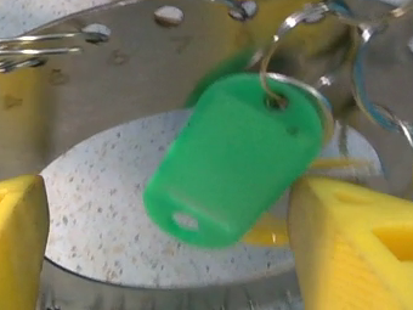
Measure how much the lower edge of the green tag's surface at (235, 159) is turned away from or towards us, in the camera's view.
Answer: 31 degrees away from us.
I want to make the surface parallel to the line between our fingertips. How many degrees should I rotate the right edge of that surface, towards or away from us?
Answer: Turn it 13 degrees away from us.
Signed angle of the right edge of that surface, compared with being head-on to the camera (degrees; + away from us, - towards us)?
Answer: -6
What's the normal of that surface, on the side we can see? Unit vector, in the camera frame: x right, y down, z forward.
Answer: x=-0.14, y=0.51, z=-0.85
